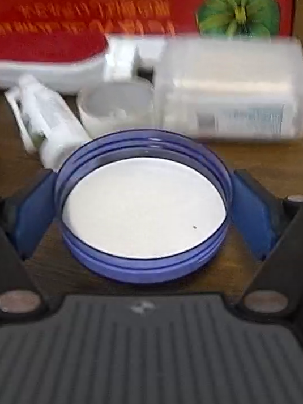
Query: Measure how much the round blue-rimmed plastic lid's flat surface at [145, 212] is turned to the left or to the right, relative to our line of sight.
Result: 5 deg left
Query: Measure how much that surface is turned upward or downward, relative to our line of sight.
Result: 34 deg up
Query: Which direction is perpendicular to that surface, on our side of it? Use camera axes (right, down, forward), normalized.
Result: [-0.07, -0.58, -0.81]
